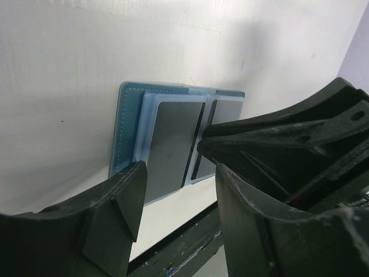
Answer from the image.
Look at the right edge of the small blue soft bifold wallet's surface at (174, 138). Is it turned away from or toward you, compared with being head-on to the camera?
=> Away
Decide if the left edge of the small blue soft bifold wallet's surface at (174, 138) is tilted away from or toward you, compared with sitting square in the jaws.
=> Toward
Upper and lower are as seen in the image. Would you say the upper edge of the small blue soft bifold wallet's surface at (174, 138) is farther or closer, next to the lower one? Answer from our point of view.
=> Closer
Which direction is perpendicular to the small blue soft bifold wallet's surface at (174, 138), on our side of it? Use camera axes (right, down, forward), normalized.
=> x=0.73, y=0.36, z=-0.58
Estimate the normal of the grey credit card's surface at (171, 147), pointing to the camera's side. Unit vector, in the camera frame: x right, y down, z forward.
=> x=0.73, y=0.37, z=-0.58
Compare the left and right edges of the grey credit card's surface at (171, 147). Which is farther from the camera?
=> Right
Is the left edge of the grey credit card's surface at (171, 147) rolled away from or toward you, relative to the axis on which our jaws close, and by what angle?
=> Toward by 48°
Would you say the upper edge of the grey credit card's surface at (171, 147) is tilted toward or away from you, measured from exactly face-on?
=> Toward
